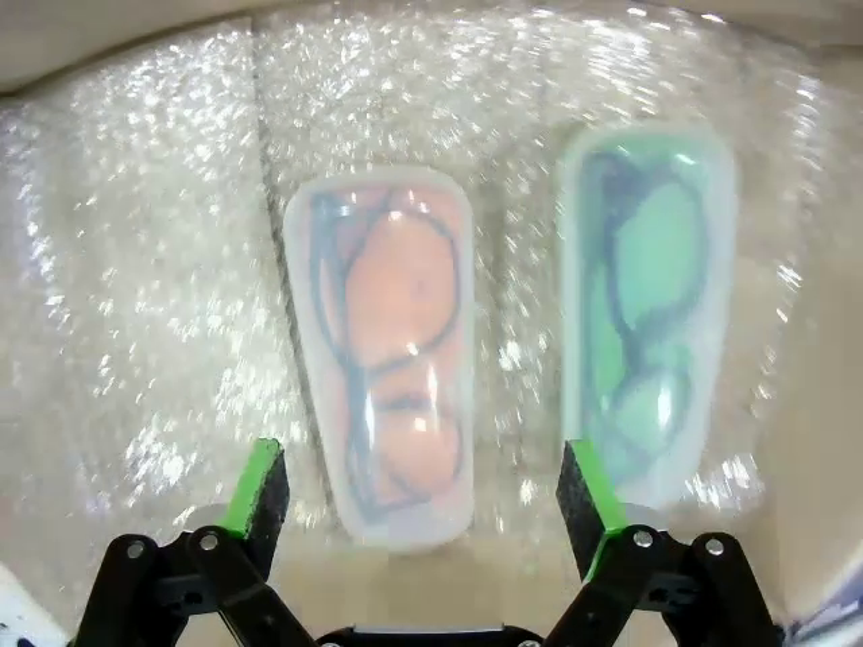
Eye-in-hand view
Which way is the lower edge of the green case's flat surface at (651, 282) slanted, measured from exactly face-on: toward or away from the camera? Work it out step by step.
Normal (right, down, forward): (0.02, 0.36, -0.93)
Result: Away
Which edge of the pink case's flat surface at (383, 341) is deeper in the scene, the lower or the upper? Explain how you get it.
Normal (right, down, forward): (0.00, 0.38, -0.93)
Result: Lower
